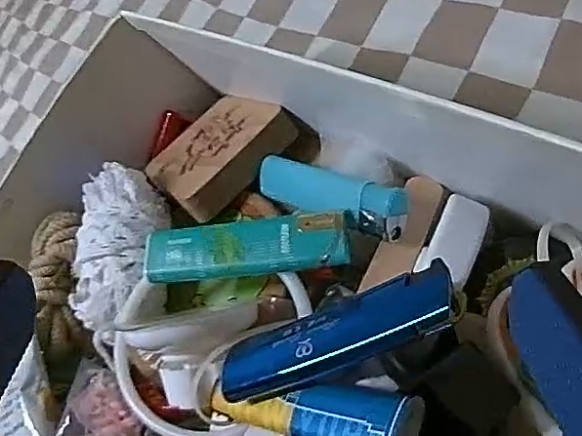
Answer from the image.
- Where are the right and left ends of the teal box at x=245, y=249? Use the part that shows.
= x=347, y=234 and x=143, y=261
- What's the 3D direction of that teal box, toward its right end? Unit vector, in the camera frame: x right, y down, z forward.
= [0.95, -0.15, -0.29]
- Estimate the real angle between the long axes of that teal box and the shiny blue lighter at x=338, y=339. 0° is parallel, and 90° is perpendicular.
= 21°.
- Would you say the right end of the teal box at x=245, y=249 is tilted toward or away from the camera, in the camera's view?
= Toward the camera.
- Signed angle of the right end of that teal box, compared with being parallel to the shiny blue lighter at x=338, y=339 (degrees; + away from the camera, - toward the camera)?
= 10
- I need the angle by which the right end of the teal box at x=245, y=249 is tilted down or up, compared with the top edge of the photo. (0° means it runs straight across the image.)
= 7° up.
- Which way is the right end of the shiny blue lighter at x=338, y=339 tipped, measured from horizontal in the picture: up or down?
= Up.
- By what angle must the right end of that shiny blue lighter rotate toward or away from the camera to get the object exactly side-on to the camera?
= Turn it 29° away from the camera.
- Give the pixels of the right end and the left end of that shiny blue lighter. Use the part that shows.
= x=454, y=286 and x=218, y=385
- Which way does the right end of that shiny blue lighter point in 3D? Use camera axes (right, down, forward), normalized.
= [0.79, -0.43, -0.44]
